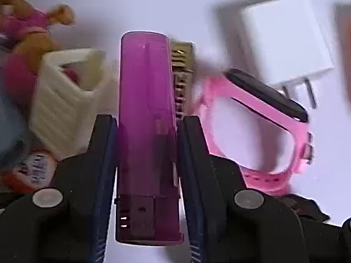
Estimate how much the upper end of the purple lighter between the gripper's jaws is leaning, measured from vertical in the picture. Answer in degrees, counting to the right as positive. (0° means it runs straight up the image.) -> 1
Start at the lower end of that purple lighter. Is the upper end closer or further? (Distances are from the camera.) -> further
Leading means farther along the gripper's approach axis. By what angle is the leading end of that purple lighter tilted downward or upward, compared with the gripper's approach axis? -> up by 46 degrees
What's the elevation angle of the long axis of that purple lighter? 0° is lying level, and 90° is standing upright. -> 7 degrees
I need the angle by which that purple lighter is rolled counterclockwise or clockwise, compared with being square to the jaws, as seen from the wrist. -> CW by 1 degree
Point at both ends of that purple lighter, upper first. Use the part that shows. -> (149, 31) and (146, 246)
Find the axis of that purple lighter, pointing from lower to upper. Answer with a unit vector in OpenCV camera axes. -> [-0.01, -0.97, 0.23]
